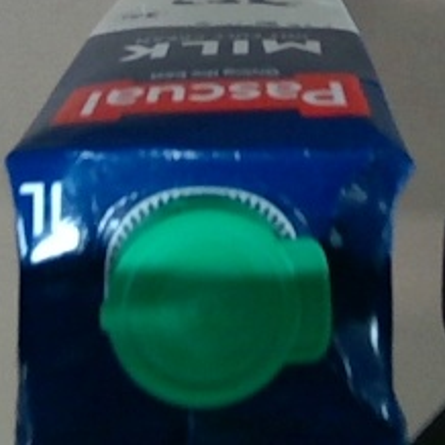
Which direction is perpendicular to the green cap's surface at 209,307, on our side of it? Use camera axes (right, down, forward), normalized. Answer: [-0.01, 0.35, -0.94]
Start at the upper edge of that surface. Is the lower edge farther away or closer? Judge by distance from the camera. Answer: Farther away.
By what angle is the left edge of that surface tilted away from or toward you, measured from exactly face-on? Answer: 2° away from me.
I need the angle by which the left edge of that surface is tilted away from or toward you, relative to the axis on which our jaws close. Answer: 2° toward me.
